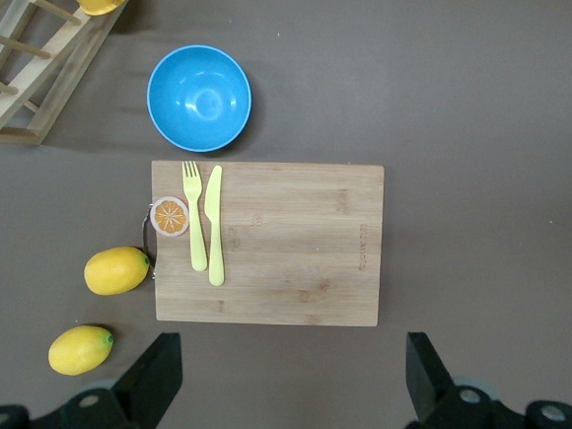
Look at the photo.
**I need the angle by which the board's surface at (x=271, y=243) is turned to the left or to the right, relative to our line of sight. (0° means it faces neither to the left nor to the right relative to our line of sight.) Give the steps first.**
Normal (right, down, forward): [-0.08, 0.17, -0.98]
Result: 7° left.

